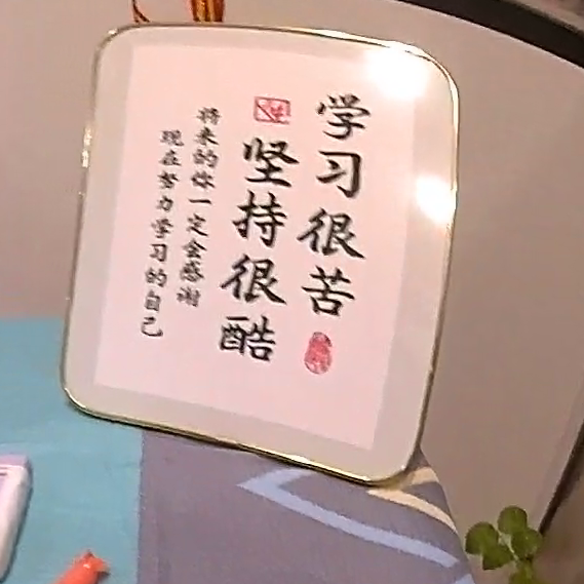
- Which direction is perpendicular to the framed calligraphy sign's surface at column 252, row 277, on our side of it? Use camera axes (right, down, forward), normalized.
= [-0.10, -0.14, -0.98]
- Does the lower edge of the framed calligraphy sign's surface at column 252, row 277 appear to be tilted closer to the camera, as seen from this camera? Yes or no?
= yes
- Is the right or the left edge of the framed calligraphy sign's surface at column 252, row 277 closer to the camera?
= right
